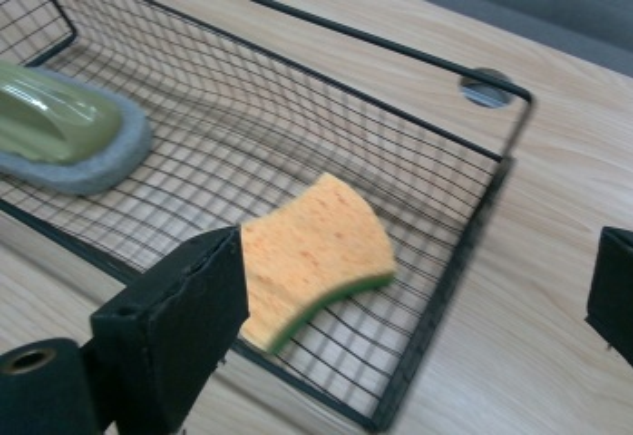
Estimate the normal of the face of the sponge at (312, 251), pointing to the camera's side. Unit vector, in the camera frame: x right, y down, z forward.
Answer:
[-0.05, -0.48, -0.87]
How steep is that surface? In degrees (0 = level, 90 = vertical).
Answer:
2 degrees
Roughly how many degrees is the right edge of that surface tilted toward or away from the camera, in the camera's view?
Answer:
4 degrees toward the camera
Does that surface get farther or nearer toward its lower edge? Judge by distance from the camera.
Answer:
Nearer
